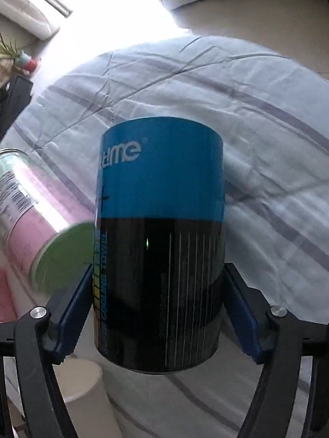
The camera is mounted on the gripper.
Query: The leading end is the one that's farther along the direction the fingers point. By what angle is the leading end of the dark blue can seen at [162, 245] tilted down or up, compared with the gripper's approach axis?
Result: Up by 69 degrees
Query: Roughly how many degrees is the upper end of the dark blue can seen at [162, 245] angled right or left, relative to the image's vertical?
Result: 0 degrees
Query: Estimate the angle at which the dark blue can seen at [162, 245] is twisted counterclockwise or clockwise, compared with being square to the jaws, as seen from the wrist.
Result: 0 degrees
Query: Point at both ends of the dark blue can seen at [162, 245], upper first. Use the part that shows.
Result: [162, 116] and [161, 373]
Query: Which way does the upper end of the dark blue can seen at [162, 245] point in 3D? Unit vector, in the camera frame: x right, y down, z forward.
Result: x=0.00, y=-1.00, z=0.06
